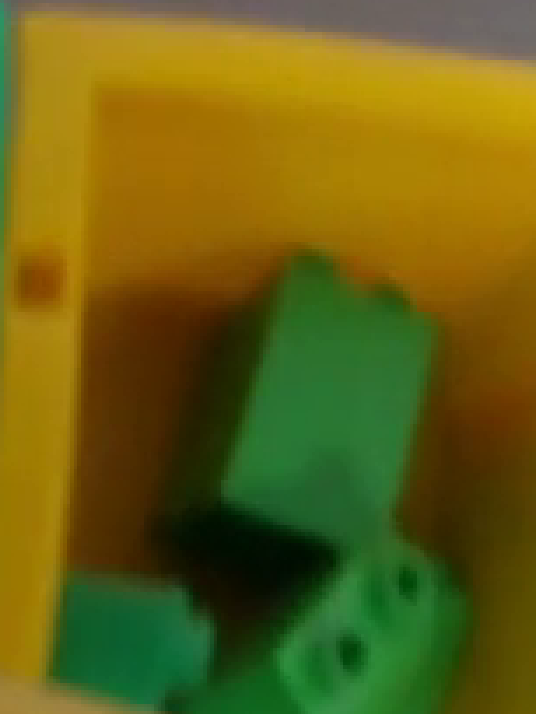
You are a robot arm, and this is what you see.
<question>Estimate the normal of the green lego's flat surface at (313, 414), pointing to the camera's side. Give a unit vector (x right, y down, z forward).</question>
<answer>(0.41, -0.25, -0.87)</answer>
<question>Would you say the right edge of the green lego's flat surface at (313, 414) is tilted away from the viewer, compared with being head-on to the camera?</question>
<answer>yes</answer>
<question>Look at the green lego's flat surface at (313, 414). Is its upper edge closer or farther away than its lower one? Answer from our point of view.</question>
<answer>farther away</answer>
